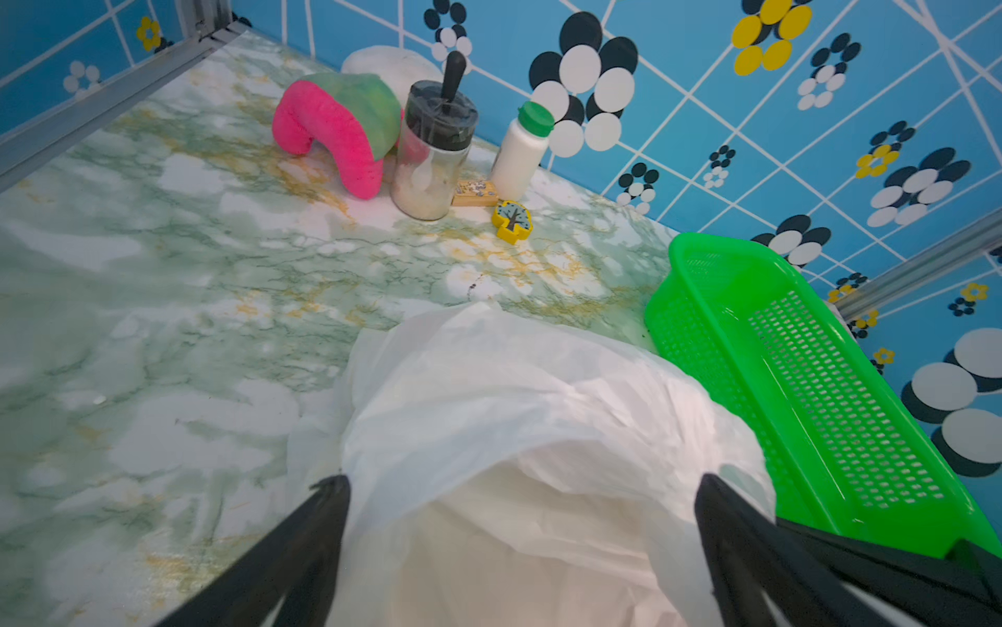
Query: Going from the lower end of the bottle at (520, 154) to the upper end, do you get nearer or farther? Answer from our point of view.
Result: Nearer.
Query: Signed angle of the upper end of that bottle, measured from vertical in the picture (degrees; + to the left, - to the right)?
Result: -22
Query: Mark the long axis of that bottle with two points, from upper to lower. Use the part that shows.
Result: (541, 104) and (502, 199)
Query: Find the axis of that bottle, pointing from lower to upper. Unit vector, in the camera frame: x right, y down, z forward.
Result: x=0.34, y=-0.58, z=-0.74
